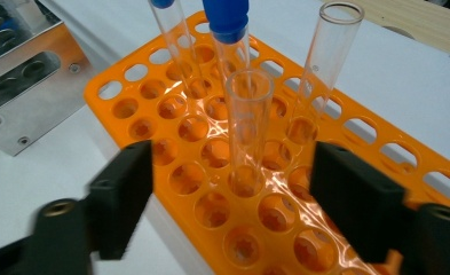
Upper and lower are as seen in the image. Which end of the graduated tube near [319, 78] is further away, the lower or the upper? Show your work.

Ends: upper [345, 2]; lower [296, 143]
Axis, lower to upper (right, down, forward): (-0.07, -0.52, -0.85)
Result: the lower end

